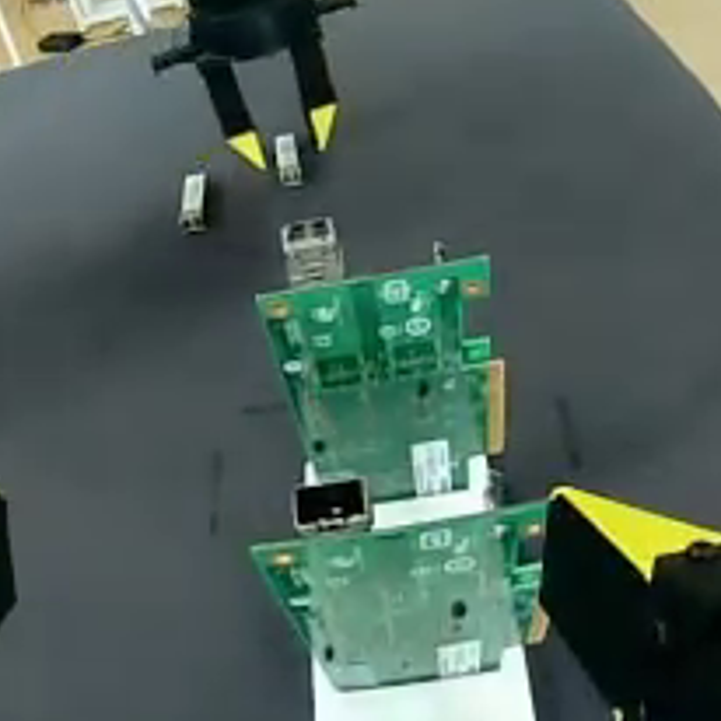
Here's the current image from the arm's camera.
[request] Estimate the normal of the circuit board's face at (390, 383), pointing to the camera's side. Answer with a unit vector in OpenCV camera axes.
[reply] x=0.11, y=0.74, z=-0.66
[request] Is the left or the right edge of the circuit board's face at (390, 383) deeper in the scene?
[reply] the right edge
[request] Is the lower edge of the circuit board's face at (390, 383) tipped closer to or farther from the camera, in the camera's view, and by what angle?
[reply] farther from the camera by 50 degrees
